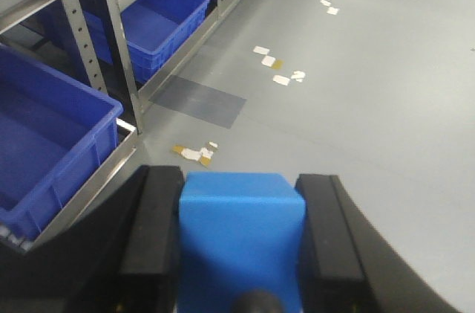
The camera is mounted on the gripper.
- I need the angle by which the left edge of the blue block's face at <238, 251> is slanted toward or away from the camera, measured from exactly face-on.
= Toward the camera by 1°.
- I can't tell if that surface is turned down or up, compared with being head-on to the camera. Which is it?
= Down.
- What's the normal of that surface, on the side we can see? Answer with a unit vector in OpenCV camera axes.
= [0.01, 0.31, -0.95]
